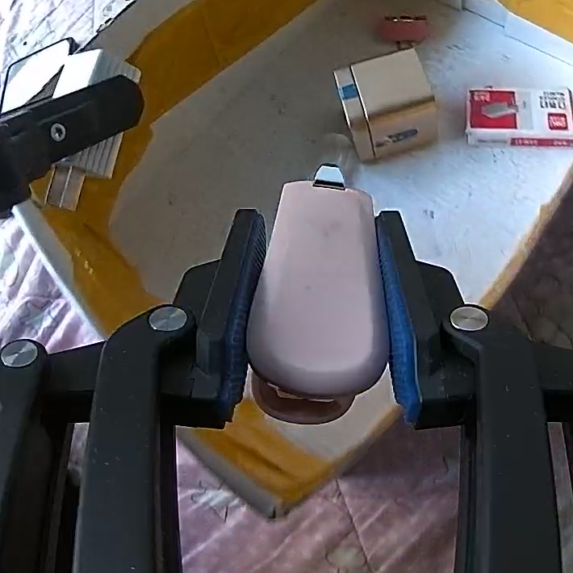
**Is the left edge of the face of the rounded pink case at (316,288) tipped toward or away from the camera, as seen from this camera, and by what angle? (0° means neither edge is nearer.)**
4° toward the camera

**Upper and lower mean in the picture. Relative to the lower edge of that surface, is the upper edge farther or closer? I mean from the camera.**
farther

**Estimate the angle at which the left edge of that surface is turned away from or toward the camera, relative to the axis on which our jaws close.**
3° toward the camera

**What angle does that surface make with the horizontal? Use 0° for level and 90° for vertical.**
31°

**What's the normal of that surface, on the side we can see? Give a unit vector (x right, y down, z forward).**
[0.02, -0.65, -0.76]

